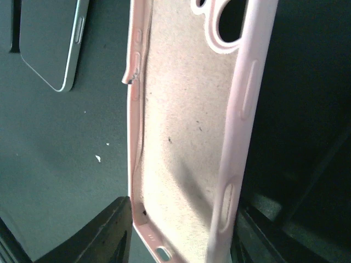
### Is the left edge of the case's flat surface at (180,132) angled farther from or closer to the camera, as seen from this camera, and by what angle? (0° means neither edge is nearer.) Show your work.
Normal (right, down, forward): (-0.68, 0.12, -0.72)
Result: farther from the camera by 42 degrees

